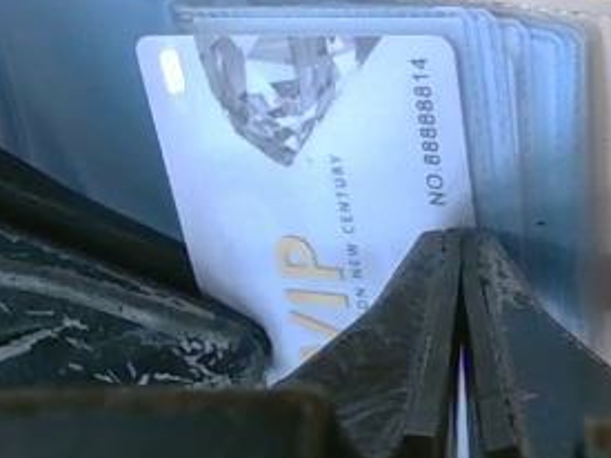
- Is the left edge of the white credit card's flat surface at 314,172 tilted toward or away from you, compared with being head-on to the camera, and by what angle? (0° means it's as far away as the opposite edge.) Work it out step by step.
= Normal (right, down, forward): x=-0.48, y=0.45, z=-0.76
Result: 31° away from me.
